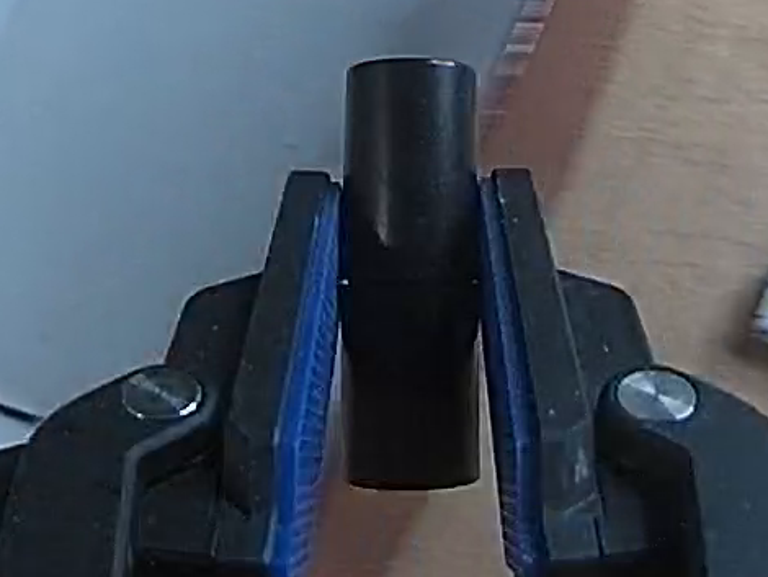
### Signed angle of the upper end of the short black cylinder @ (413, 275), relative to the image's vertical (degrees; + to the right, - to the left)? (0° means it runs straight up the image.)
0

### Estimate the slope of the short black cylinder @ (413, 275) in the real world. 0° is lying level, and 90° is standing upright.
17°

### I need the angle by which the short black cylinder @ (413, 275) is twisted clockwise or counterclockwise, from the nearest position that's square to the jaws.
0°

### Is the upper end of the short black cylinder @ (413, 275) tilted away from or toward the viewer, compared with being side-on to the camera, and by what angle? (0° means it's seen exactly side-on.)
toward the viewer by 2°

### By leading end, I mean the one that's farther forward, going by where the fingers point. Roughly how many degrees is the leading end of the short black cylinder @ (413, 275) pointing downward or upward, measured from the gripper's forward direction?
upward by 58°

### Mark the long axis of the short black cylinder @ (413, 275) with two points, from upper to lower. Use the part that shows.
(414, 58) and (411, 491)

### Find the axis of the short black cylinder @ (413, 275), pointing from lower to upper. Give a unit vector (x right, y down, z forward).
[0.01, -1.00, -0.04]

